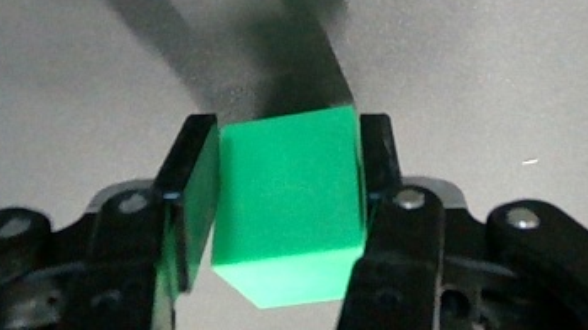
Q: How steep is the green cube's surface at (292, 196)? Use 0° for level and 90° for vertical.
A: 89°
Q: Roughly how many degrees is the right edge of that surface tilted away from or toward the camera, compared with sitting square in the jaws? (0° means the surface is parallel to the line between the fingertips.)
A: Toward the camera by 7°
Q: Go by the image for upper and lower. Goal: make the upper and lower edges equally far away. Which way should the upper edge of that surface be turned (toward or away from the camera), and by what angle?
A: Turn it toward the camera by 24°
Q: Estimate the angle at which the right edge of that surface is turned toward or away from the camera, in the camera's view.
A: Toward the camera by 11°
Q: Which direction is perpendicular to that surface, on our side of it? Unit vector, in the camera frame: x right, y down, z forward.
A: [-0.18, -0.43, -0.88]
